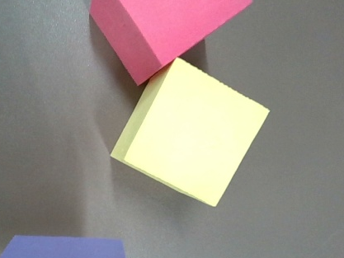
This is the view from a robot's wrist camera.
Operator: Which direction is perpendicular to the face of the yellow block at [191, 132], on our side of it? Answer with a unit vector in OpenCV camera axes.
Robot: [0.29, -0.04, -0.96]
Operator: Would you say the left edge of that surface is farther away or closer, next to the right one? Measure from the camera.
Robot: closer
